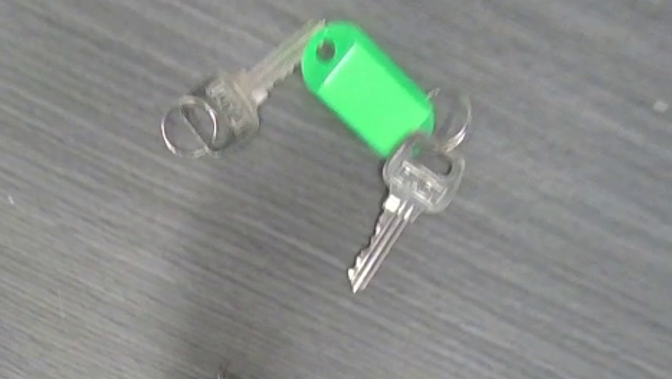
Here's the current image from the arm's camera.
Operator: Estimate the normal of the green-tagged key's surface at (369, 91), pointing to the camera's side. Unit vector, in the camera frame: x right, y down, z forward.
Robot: [0.14, 0.01, -0.99]
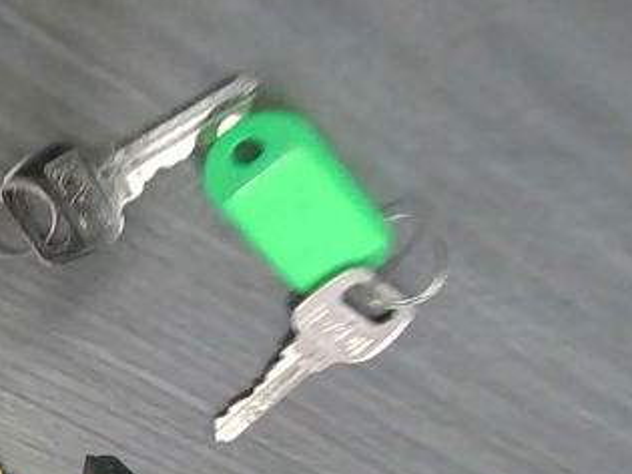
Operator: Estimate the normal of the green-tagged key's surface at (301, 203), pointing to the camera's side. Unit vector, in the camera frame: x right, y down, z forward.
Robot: [0.29, 0.52, -0.80]
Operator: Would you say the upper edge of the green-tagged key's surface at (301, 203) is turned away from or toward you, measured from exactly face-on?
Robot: toward
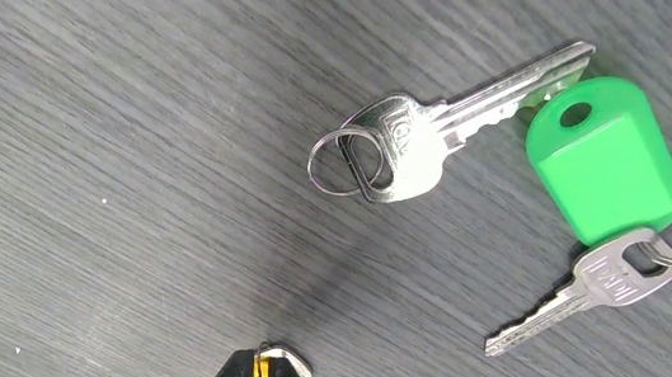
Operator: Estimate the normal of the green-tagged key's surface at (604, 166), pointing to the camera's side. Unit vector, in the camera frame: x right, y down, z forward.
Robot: [0.02, 0.54, -0.84]
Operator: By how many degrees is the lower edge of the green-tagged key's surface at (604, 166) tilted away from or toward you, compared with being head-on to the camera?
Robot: away by 35°
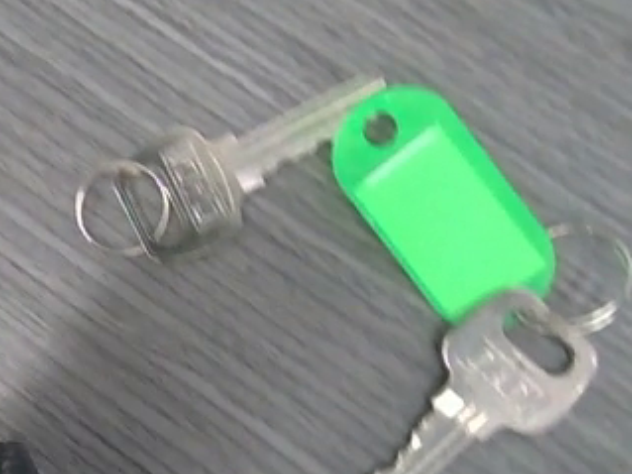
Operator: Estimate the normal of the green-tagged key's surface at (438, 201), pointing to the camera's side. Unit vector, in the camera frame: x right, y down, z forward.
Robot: [0.19, -0.02, -0.98]
